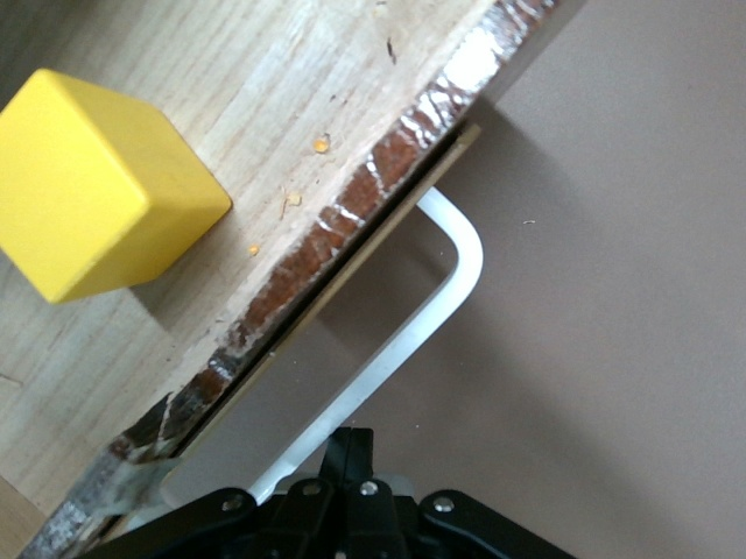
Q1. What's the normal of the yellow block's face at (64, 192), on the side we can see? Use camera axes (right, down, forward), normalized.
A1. x=-0.18, y=0.12, z=-0.98

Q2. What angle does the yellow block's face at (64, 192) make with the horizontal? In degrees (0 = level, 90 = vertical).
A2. 1 degree

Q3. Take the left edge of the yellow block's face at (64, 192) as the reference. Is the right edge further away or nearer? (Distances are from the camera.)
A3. nearer

